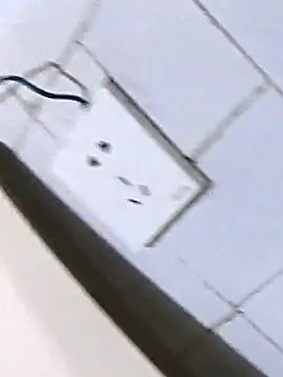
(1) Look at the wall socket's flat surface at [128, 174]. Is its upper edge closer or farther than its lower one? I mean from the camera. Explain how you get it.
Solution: Normal (right, down, forward): x=-0.53, y=0.54, z=-0.65
Result: closer
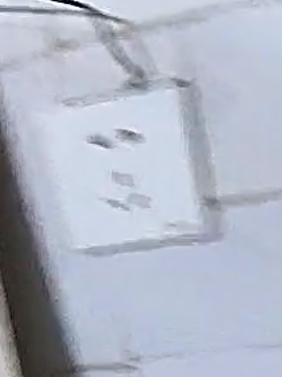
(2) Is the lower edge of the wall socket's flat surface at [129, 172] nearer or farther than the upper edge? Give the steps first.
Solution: Normal (right, down, forward): x=-0.41, y=0.26, z=-0.87
Result: farther
